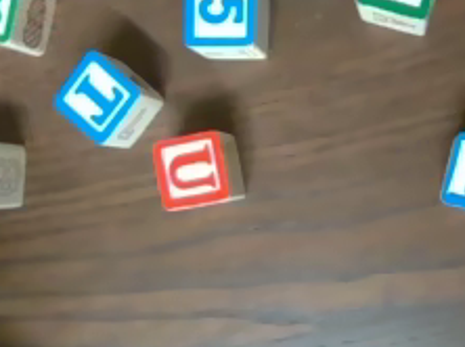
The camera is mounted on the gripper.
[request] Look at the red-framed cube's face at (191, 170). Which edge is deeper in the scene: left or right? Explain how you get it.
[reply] Normal (right, down, forward): x=-0.27, y=0.01, z=-0.96
Result: left
